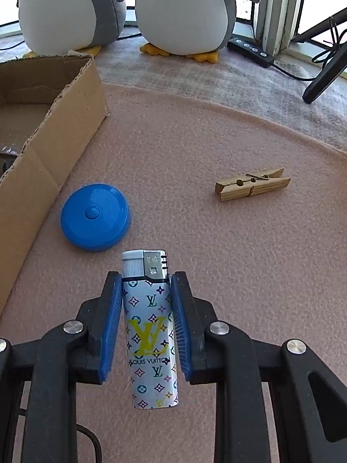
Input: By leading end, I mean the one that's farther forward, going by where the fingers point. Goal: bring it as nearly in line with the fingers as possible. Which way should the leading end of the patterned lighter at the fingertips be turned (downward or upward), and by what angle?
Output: turn it down by 55 degrees
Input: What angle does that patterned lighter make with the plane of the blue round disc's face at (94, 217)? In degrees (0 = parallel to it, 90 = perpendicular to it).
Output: 6 degrees
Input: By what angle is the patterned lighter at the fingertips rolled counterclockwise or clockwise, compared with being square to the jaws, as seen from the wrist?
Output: CCW by 6 degrees
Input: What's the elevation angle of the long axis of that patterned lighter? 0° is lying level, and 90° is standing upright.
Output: 7 degrees
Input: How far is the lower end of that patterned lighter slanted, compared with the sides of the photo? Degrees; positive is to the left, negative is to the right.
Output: -5
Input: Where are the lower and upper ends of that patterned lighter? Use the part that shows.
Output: (156, 408) and (142, 249)
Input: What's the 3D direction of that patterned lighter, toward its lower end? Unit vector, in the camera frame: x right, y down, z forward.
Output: (0.11, 0.96, -0.27)
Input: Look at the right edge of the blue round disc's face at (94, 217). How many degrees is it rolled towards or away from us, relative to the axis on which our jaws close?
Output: towards by 6 degrees
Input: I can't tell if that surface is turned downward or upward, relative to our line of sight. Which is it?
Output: up
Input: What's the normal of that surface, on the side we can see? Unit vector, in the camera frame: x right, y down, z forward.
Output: (0.00, -0.36, -0.93)
